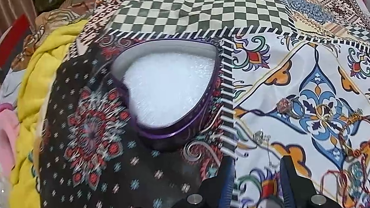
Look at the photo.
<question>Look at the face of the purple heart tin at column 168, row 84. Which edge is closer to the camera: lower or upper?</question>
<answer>Lower.</answer>
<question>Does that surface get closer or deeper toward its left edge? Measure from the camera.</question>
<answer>Deeper.</answer>
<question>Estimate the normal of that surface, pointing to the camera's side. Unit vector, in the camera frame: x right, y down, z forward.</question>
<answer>(-0.21, -0.59, -0.78)</answer>
